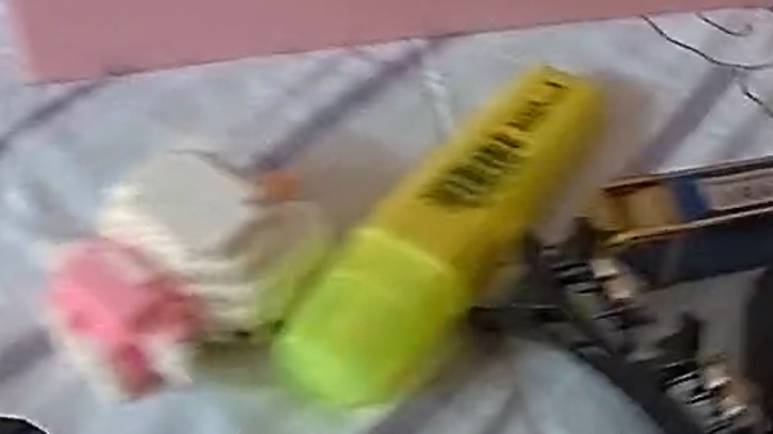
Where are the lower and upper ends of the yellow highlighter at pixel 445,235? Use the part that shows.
314,400 and 574,68
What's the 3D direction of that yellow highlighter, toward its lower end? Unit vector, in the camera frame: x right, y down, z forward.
(-0.52, 0.60, -0.60)
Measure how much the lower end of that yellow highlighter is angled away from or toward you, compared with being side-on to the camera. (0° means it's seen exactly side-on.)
41° toward.
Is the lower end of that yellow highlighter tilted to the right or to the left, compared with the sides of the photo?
Left.
